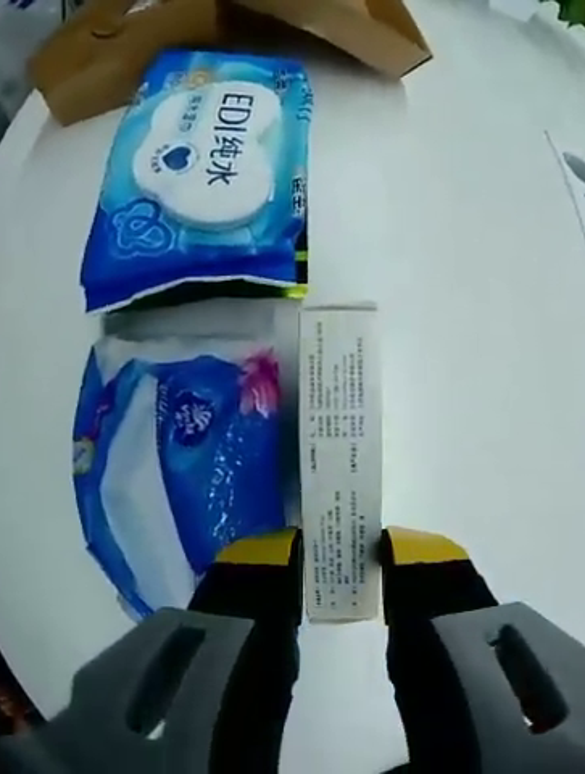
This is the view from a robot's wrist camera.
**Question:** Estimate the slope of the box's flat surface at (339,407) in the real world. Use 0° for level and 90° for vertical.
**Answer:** 7°.

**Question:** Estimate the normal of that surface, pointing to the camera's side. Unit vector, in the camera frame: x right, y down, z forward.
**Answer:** (-0.12, -0.04, -0.99)

